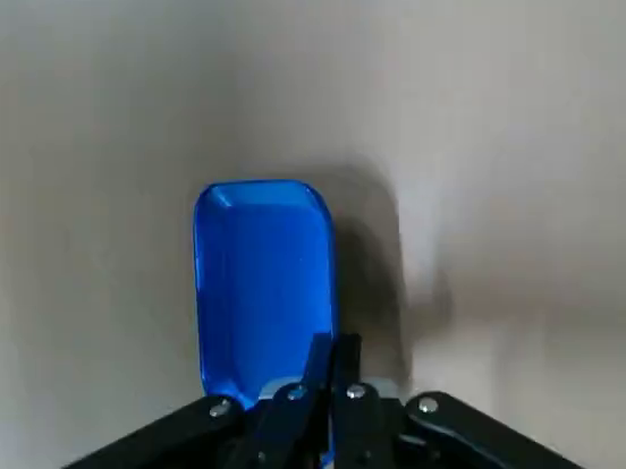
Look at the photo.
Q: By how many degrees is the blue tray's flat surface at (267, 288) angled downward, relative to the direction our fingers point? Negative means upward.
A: -3
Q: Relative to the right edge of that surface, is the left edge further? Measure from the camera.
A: Yes
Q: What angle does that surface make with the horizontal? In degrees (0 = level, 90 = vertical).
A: 12 degrees
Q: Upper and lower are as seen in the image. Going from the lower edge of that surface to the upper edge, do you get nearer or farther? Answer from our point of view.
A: Nearer
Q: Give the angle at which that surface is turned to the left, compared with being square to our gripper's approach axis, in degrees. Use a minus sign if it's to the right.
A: 16
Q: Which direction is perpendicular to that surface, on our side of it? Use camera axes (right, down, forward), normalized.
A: x=-0.39, y=0.14, z=-0.91
